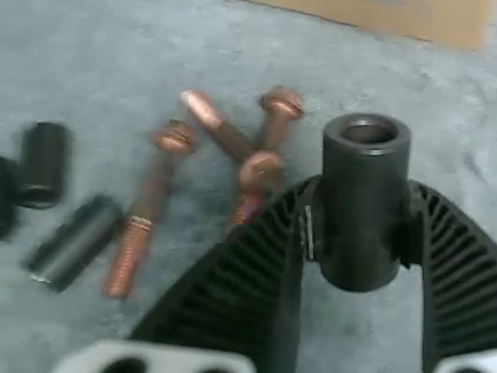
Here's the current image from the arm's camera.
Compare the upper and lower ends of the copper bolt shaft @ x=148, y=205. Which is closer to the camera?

The lower end.

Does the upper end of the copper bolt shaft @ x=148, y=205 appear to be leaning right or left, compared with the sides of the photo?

Right.

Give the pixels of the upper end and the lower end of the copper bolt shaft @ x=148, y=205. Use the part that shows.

x=182, y=122 and x=111, y=297

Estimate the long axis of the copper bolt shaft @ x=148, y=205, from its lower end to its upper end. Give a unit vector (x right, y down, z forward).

[0.24, -0.89, 0.39]

